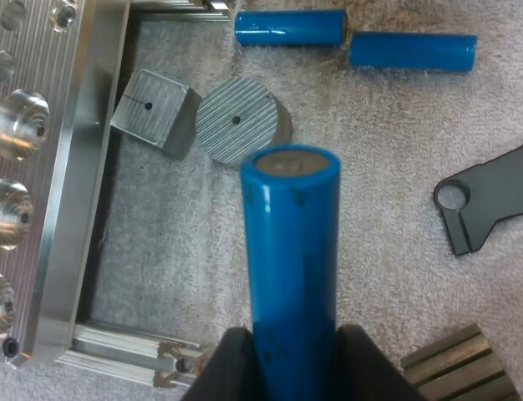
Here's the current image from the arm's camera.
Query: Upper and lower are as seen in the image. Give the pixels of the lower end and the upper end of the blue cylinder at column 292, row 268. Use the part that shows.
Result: column 296, row 400 and column 288, row 144
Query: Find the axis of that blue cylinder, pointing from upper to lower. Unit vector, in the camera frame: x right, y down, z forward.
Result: x=0.05, y=0.89, z=0.45
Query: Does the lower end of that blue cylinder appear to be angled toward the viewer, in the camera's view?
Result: nope
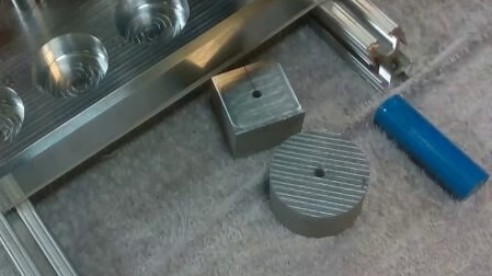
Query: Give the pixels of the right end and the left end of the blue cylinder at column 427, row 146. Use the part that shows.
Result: column 475, row 190 and column 382, row 103
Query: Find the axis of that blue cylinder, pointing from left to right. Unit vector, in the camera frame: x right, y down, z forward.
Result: x=0.61, y=0.69, z=-0.39
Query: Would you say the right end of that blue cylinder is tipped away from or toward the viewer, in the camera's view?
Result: toward the viewer
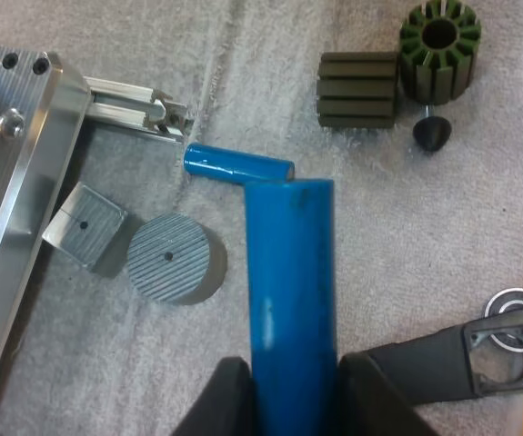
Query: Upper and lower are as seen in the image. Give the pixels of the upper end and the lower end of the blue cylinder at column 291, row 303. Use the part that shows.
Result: column 289, row 180 and column 293, row 435
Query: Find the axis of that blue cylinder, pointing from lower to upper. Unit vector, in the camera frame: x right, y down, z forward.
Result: x=-0.02, y=-0.99, z=-0.10
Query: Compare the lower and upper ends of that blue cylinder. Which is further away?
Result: the lower end
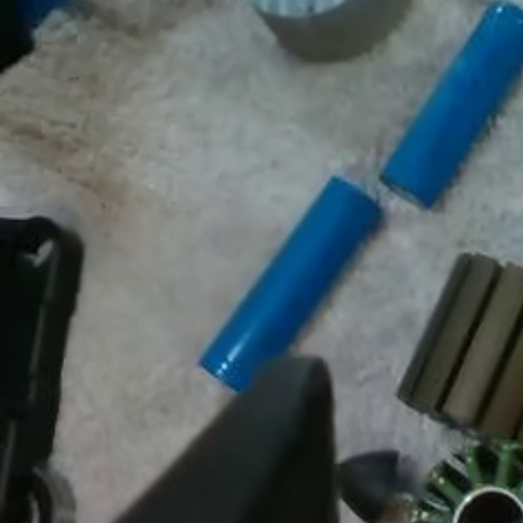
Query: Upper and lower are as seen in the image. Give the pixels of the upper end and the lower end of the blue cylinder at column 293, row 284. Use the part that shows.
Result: column 360, row 189 and column 224, row 383
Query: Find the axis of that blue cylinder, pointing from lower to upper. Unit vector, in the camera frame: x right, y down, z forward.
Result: x=0.58, y=-0.82, z=0.04
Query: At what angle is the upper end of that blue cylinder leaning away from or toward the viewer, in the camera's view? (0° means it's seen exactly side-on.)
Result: away from the viewer by 2 degrees
